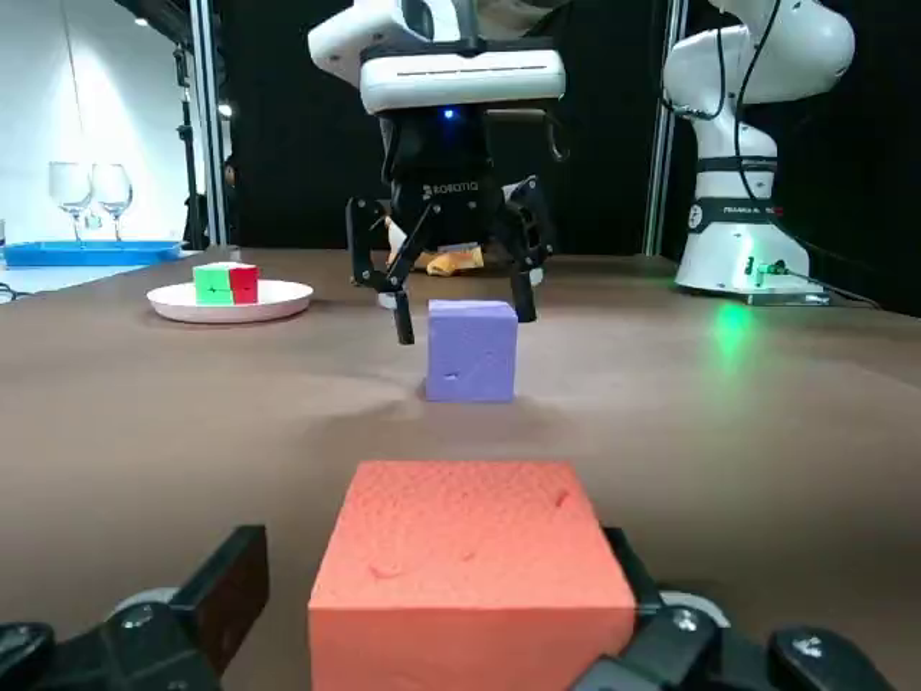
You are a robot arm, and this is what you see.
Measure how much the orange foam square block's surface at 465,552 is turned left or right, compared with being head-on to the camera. Right by 3°
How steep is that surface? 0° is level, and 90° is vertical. 1°
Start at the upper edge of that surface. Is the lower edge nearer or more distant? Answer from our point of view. Nearer
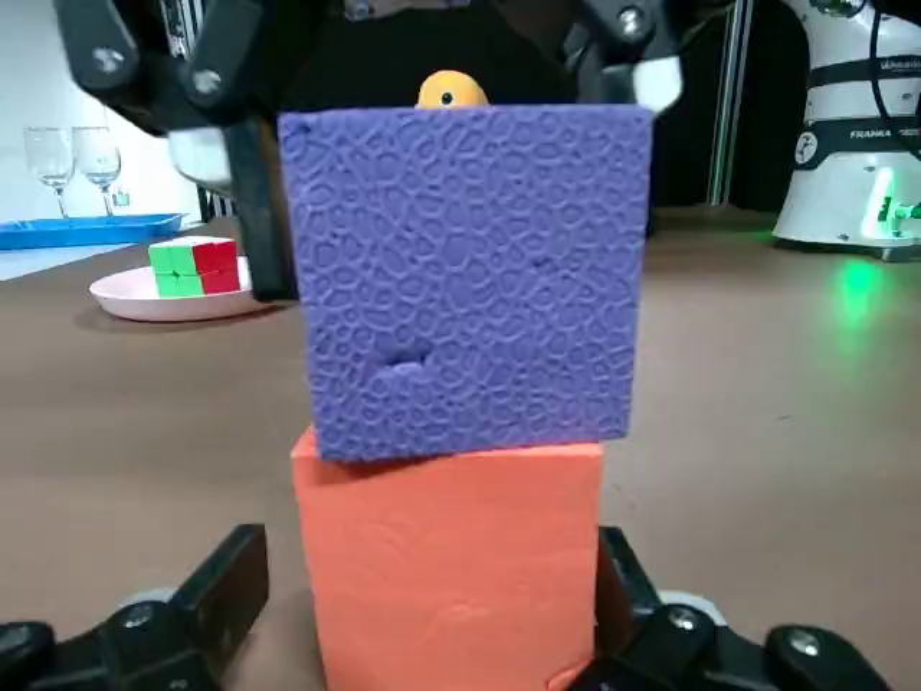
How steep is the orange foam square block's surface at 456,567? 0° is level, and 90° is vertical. 88°
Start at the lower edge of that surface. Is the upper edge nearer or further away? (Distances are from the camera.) Nearer
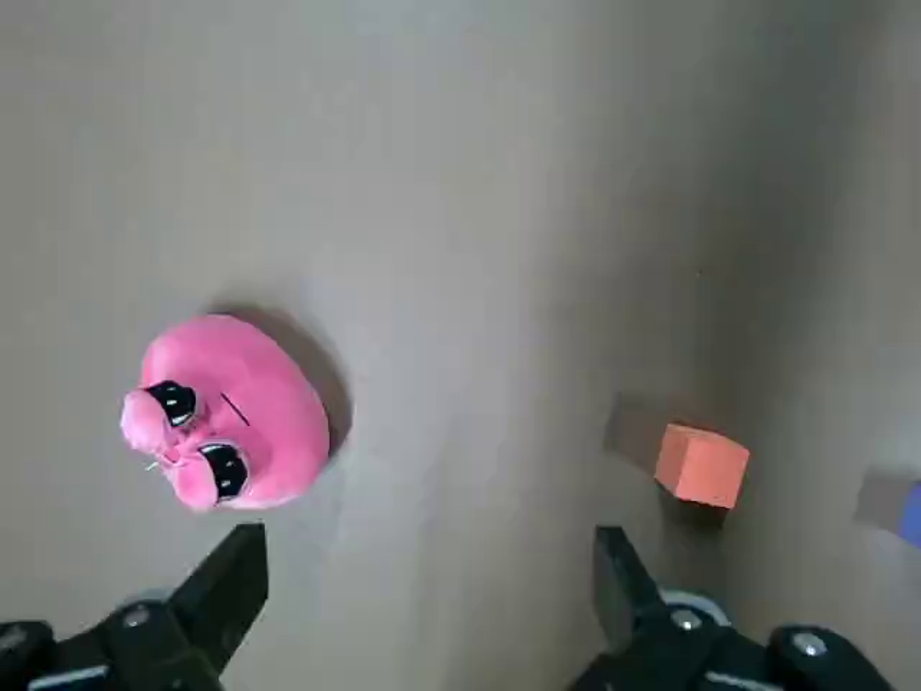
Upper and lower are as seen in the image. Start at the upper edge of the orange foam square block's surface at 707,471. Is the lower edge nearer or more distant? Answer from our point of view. More distant
